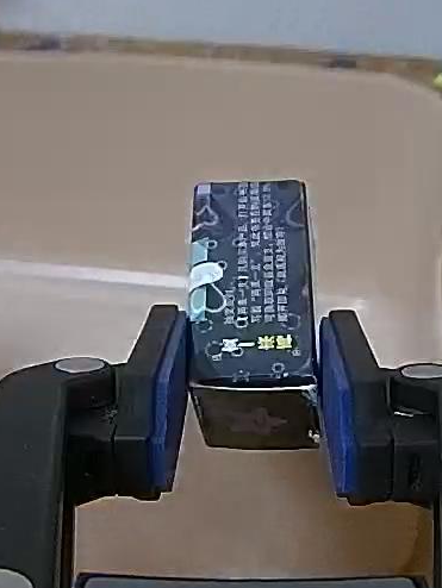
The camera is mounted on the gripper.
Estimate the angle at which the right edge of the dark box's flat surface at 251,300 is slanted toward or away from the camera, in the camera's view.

Toward the camera by 5 degrees.

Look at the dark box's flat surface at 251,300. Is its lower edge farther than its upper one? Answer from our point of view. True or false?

False.

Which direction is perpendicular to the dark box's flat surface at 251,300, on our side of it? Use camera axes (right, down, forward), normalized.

(-0.10, -0.53, -0.84)

